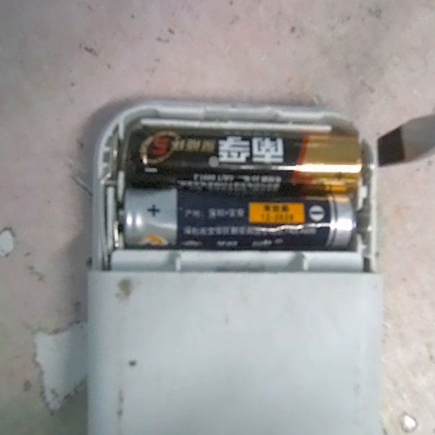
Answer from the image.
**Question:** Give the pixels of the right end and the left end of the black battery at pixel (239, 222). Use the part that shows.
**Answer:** (356, 226) and (122, 218)

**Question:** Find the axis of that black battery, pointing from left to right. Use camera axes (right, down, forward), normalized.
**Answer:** [1.00, 0.03, 0.06]

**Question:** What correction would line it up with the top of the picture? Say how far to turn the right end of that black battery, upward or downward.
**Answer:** Turn it upward by 2 degrees

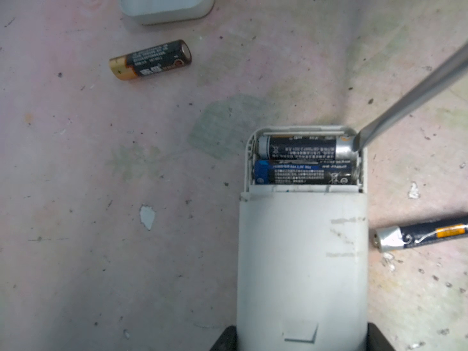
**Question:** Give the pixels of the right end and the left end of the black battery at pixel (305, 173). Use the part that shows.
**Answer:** (357, 174) and (253, 172)

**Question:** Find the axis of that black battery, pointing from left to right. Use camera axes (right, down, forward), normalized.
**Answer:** [0.94, 0.00, -0.34]

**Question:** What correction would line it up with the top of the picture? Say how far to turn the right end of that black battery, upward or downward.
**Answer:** Turn it upward by 1 degree

